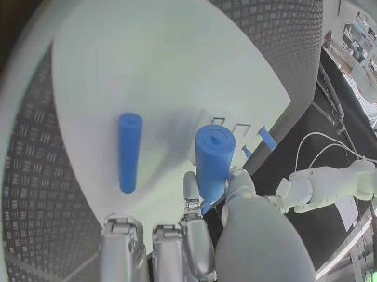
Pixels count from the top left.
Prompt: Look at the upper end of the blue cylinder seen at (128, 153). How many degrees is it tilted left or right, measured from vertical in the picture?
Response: right by 4°

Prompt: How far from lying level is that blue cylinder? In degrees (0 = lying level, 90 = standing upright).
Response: 0°

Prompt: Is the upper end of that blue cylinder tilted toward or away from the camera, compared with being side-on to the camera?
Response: toward

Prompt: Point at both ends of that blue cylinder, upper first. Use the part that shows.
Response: (132, 113) and (127, 193)

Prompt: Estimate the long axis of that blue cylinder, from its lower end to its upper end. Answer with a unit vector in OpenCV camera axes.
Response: x=0.39, y=-0.79, z=-0.47

